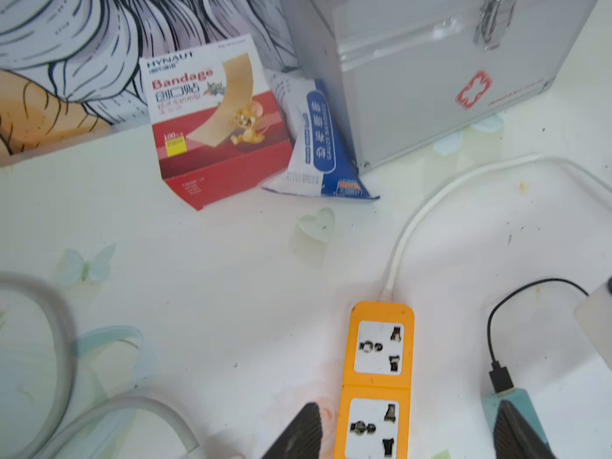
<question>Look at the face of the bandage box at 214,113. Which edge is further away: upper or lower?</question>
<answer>upper</answer>
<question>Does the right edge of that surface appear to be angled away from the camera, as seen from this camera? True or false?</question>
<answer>false</answer>
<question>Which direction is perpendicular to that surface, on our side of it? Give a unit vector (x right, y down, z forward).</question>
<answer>[-0.26, -0.41, -0.87]</answer>
